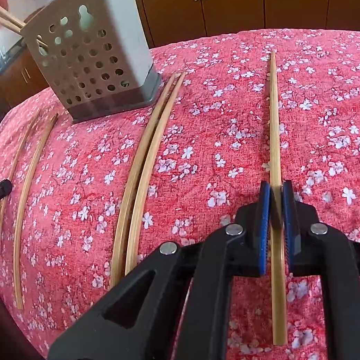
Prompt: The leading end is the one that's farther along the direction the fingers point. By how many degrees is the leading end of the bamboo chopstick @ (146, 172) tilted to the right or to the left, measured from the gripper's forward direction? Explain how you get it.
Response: Ends: upper (183, 72); lower (129, 275)
Axis, lower to upper (right, down, forward): [0.18, -0.88, 0.45]
Fingers: [0.40, -0.45, 0.80]
Result: 5 deg to the left.

